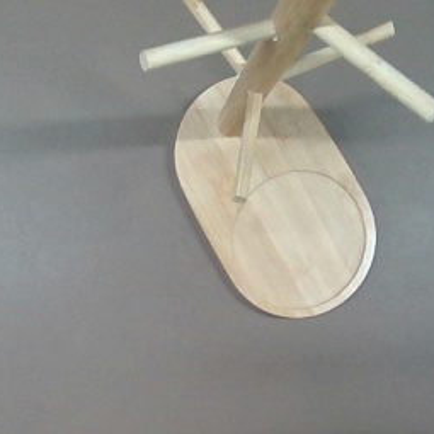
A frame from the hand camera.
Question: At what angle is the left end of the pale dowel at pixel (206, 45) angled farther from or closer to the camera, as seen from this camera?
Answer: closer by 32°

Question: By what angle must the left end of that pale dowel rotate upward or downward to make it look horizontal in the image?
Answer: turn it up by 15°

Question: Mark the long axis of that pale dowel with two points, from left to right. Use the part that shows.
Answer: (140, 62) and (274, 27)

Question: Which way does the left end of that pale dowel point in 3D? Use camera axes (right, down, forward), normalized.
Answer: [-0.82, 0.27, -0.50]

